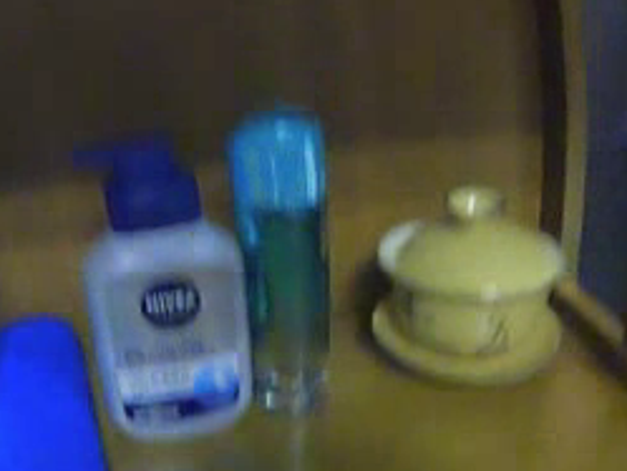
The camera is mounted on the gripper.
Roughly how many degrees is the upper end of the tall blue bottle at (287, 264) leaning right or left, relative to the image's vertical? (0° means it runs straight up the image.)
left by 5 deg

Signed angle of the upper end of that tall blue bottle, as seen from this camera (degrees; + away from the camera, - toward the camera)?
-27

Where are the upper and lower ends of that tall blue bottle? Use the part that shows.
(268, 109) and (296, 419)

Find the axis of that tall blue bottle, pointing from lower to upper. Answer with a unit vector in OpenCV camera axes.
(-0.05, -0.92, -0.40)

